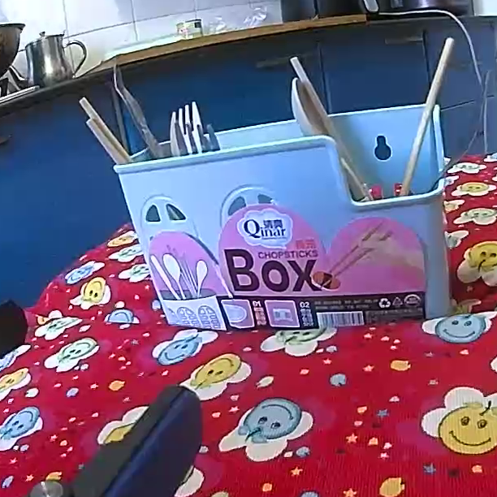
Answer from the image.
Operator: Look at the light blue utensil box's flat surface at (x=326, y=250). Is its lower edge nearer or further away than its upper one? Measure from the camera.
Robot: Further away.
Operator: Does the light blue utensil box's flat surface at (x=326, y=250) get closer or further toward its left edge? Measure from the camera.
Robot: Further.
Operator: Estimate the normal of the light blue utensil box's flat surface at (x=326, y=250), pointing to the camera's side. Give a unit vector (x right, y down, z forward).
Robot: [-0.32, 0.43, -0.84]
